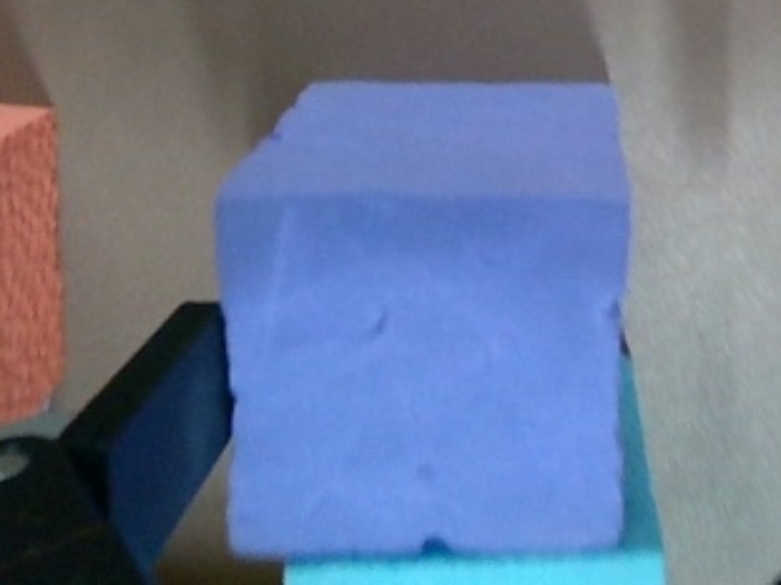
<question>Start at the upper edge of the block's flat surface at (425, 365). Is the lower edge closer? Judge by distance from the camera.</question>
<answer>No.</answer>
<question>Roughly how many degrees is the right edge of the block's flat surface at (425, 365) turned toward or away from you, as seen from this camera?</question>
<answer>Toward by 7 degrees.</answer>
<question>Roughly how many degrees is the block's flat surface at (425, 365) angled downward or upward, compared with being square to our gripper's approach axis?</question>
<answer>Down by 4 degrees.</answer>
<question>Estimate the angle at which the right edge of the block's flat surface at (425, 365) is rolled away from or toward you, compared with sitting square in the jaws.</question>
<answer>Away by 2 degrees.</answer>
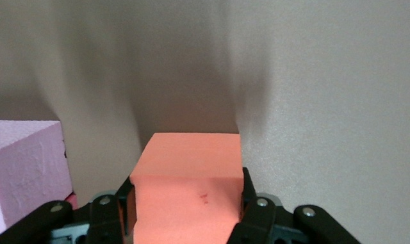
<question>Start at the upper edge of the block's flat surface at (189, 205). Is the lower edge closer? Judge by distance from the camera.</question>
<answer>No.</answer>
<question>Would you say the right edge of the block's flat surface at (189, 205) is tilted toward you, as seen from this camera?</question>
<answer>Yes.</answer>
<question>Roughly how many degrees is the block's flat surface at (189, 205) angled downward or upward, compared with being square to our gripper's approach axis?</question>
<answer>Down by 6 degrees.</answer>
